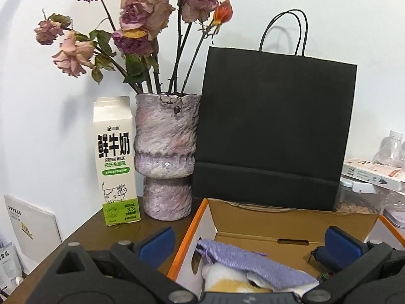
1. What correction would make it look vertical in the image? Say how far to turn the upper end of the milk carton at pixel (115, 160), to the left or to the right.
turn it to the right by 7 degrees
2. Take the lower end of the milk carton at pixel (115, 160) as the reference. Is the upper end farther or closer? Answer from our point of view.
closer
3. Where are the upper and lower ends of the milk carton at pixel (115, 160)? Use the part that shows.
(111, 97) and (126, 223)
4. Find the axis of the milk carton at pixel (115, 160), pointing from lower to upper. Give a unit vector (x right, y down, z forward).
[-0.02, -0.97, -0.23]
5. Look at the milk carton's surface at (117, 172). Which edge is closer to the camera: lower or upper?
the upper edge
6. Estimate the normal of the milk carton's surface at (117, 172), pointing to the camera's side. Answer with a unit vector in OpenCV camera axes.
[0.41, 0.22, -0.88]
